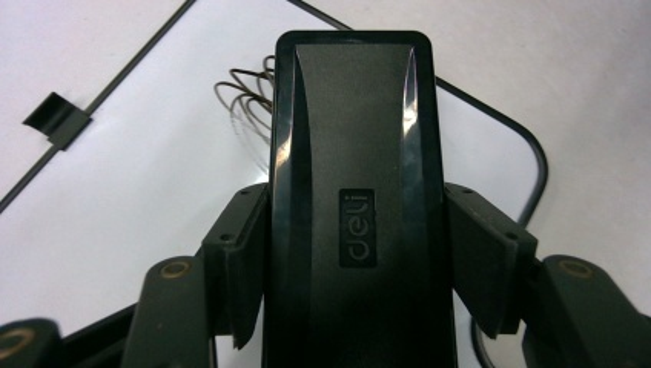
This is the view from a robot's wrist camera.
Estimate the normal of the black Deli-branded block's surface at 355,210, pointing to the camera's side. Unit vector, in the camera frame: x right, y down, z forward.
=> x=0.02, y=-0.20, z=-0.98
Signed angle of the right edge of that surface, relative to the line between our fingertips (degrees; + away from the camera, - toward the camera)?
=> 1
